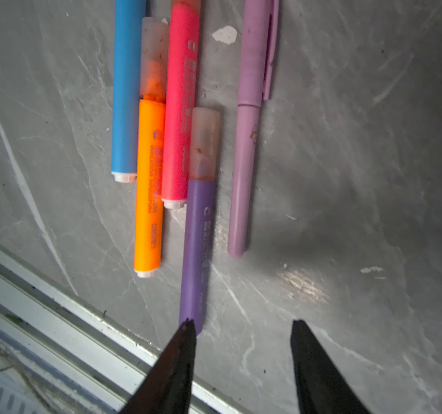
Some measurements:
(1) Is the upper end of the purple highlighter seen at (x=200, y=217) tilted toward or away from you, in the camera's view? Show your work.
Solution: Ends: upper (x=209, y=109); lower (x=190, y=334)
Axis, lower to upper (right, down, forward): (0.10, -0.97, -0.22)
Result: Toward me.
